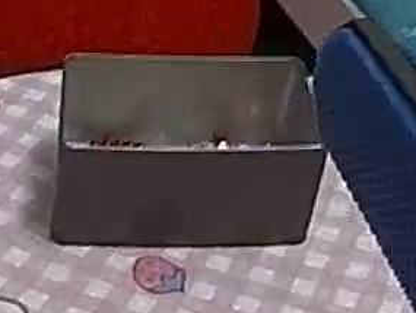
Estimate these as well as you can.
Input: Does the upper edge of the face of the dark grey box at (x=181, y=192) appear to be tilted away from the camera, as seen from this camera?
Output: no
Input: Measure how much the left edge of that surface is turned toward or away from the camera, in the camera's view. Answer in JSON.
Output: {"direction": "toward", "degrees": 7}
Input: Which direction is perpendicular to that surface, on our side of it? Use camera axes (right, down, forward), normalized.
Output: x=0.12, y=0.59, z=-0.80
